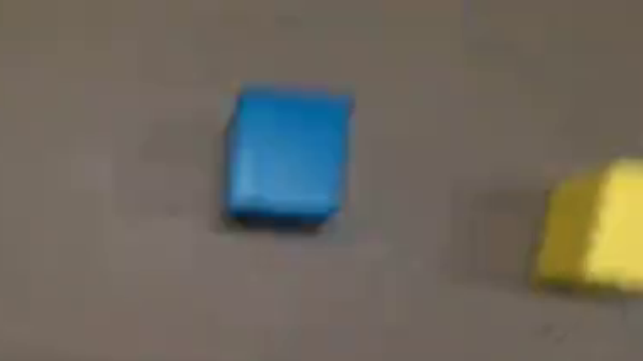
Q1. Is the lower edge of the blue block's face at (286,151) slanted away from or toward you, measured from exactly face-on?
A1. toward

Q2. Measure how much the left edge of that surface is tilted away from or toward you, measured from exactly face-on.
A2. 6° toward

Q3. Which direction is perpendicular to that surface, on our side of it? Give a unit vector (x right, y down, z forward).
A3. x=0.16, y=-0.18, z=-0.97

